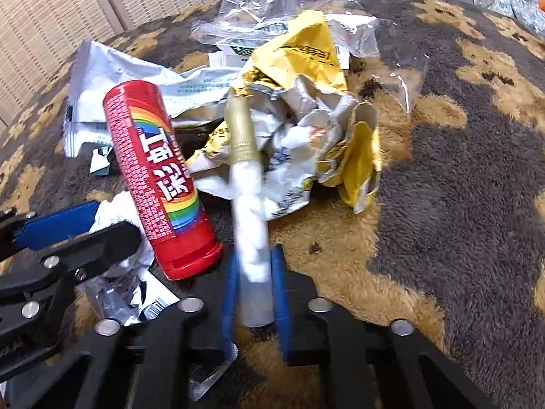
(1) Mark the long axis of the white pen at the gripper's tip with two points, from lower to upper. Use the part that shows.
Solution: (259, 328) and (238, 91)
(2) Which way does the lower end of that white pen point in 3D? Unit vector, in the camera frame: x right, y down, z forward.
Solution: x=0.10, y=0.99, z=-0.09
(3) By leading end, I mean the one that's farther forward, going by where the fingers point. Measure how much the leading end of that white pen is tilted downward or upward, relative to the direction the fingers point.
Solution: up by 66 degrees
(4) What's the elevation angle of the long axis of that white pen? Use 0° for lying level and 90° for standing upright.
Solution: 27 degrees
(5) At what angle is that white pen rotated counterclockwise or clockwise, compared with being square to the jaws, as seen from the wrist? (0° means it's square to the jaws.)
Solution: CCW by 6 degrees
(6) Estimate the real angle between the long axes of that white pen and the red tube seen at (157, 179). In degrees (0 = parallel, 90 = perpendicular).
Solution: 21 degrees
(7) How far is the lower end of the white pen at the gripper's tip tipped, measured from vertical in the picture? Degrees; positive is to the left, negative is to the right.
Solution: -5
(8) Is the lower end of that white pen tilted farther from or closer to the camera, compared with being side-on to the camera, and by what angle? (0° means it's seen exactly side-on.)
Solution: closer by 5 degrees
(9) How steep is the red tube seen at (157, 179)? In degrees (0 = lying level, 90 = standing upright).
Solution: 42 degrees
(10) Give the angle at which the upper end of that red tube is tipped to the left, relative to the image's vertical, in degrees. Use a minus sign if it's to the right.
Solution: 21
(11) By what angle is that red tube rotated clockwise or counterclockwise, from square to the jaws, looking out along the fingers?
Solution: CCW by 22 degrees
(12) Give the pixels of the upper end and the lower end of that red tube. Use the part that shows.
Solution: (124, 81) and (198, 275)
